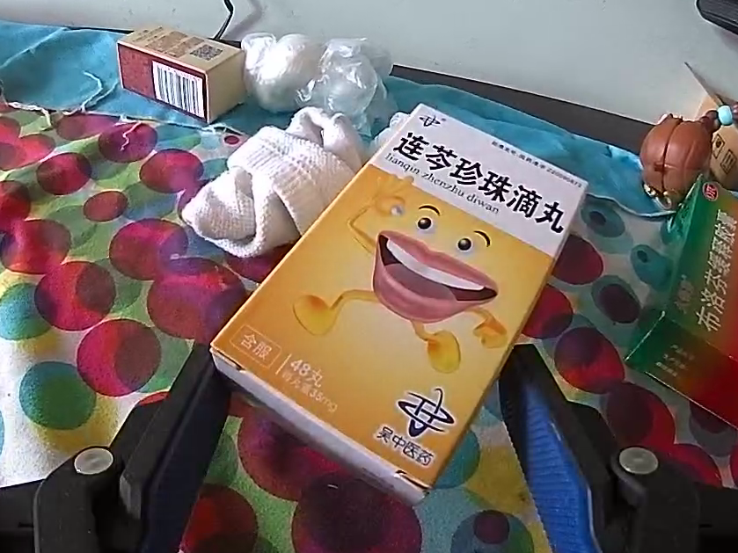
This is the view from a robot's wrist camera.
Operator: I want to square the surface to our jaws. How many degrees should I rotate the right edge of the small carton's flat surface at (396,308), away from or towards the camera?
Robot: turn it 2 degrees towards the camera
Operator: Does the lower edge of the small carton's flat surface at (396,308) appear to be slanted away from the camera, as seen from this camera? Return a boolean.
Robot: false
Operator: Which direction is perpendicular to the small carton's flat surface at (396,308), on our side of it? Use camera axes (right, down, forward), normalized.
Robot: [0.05, -0.47, -0.88]
